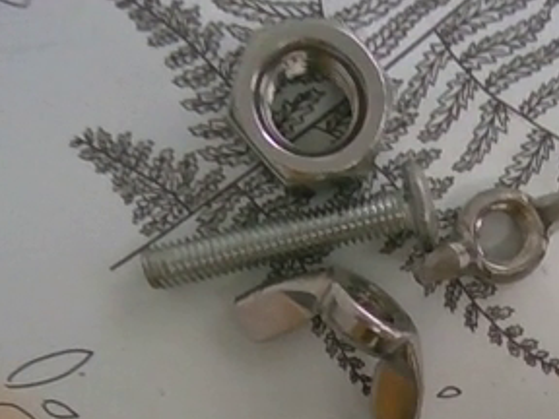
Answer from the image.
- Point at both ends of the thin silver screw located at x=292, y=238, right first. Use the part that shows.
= x=434, y=206 and x=143, y=271
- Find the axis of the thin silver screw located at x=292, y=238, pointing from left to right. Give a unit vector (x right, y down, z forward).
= (0.97, -0.23, -0.07)
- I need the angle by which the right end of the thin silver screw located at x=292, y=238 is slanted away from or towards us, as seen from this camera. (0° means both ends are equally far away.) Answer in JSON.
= {"direction": "towards", "degrees": 4}
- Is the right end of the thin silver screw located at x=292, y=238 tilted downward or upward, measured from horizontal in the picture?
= Up
